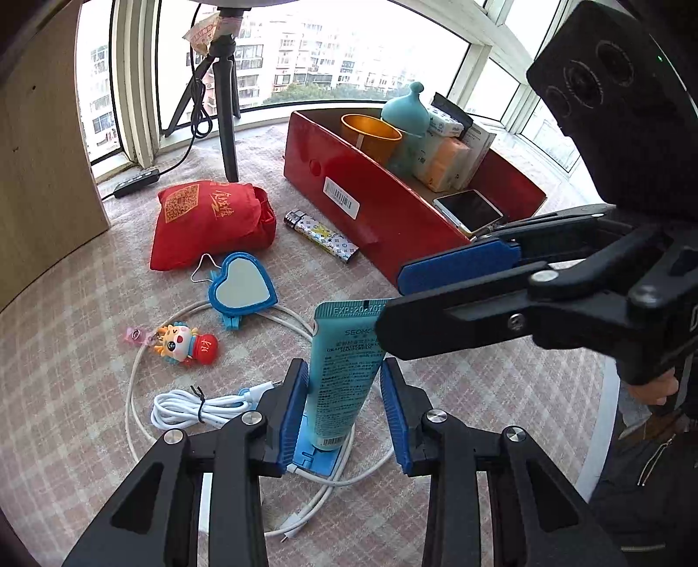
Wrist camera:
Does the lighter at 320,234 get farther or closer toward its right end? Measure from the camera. Closer
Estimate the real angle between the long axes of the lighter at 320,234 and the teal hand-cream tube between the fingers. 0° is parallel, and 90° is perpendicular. 73°
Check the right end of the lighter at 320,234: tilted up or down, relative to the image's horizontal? Down
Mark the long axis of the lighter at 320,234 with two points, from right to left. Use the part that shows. 354,256 and 286,213
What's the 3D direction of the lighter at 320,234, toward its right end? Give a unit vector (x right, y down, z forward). [0.81, 0.56, -0.18]
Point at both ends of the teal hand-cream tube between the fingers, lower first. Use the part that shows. 322,450 and 361,293
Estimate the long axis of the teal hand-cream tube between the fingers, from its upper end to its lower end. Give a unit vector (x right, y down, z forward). [-0.20, 0.92, 0.33]
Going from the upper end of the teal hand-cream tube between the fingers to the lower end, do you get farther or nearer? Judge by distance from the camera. Farther
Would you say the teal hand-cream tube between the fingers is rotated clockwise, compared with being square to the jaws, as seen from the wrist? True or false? True
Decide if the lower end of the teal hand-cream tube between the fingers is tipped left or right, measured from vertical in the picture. Left
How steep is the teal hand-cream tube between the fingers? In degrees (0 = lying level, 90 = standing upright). 57°
